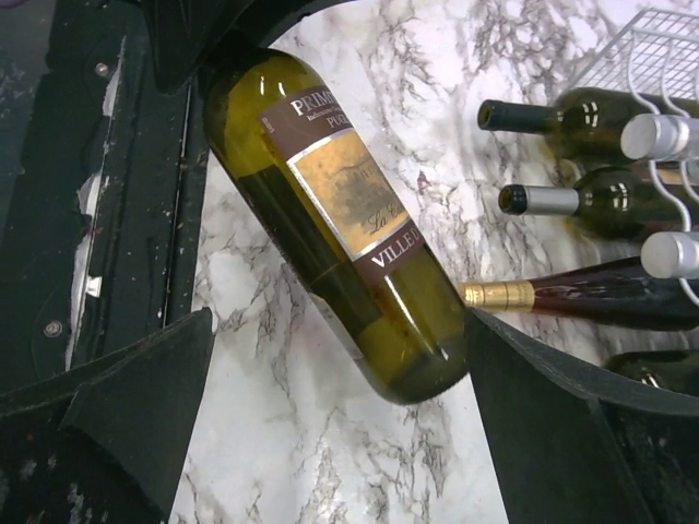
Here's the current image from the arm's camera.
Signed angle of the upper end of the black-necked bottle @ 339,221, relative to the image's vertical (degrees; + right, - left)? -30
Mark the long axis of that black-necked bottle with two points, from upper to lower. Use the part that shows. 229,34 and 439,393
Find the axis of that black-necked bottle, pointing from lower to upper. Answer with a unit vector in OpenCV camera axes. x=-0.51, y=-0.86, z=-0.05
